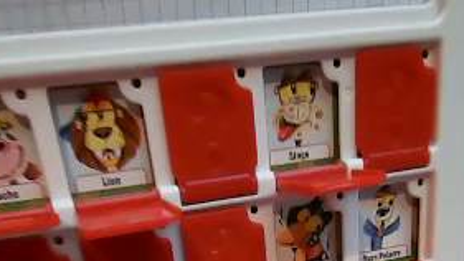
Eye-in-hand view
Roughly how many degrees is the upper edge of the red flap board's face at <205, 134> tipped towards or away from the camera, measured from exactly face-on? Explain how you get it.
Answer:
Normal (right, down, forward): [0.30, 0.01, -0.95]
Result: towards by 1 deg
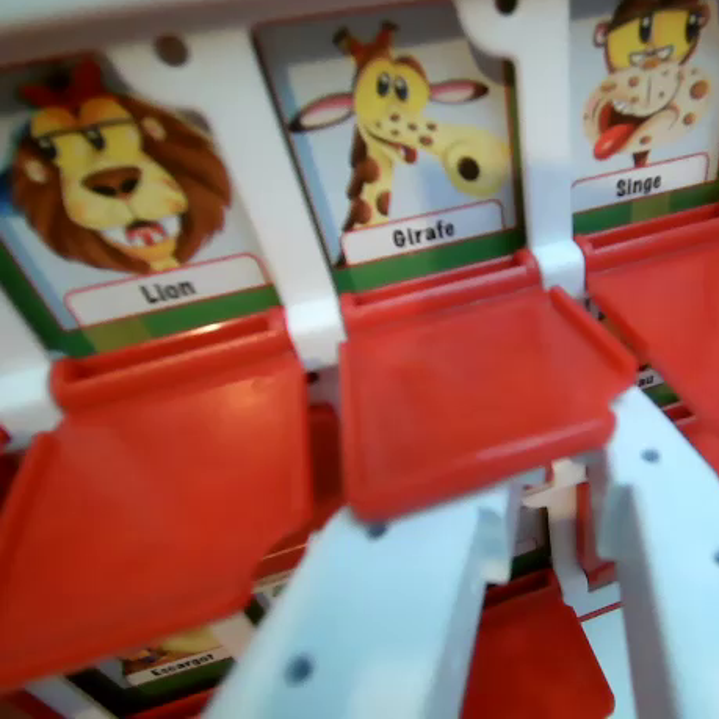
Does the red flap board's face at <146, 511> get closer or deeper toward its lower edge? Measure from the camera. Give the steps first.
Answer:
Normal (right, down, forward): [-0.25, -0.76, -0.60]
Result: closer
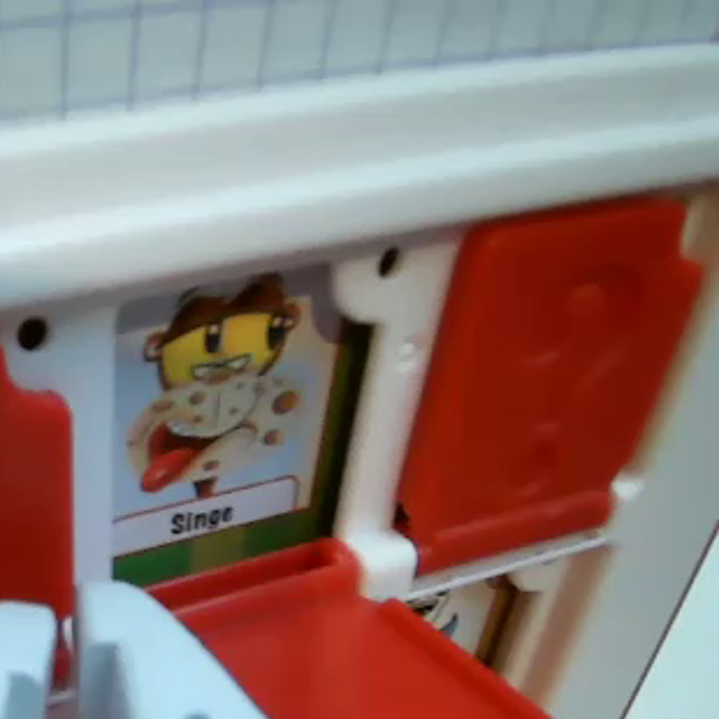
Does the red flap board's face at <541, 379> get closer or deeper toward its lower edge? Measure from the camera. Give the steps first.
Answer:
Normal (right, down, forward): [0.59, 0.37, -0.72]
Result: deeper
